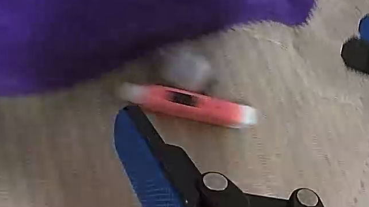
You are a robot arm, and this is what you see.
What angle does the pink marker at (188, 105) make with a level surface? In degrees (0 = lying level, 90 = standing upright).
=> 3 deg
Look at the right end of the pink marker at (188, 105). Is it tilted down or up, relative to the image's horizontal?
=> Down
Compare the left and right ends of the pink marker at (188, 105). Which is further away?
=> Right
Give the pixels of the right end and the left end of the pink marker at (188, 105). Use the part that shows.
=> (256, 120) and (118, 90)
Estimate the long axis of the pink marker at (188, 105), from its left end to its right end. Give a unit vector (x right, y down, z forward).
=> [0.89, 0.21, 0.41]
